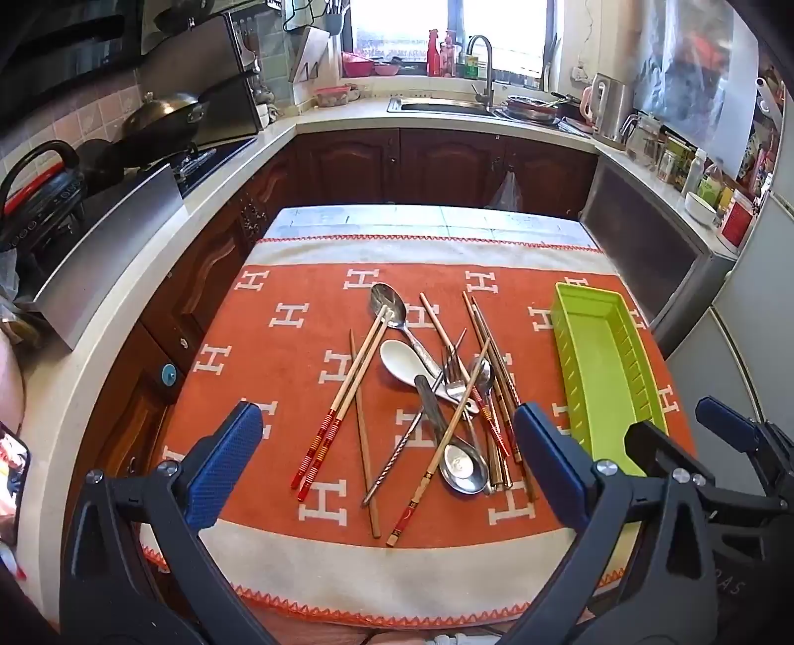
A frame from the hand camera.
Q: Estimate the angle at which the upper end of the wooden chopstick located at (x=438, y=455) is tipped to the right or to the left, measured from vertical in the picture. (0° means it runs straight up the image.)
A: To the right by 26°.
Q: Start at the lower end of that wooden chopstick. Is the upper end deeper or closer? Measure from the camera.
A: Deeper.
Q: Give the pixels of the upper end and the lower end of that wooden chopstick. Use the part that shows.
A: (x=480, y=360) and (x=388, y=545)
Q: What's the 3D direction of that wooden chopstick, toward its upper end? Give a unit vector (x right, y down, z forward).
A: x=0.46, y=-0.73, z=0.51
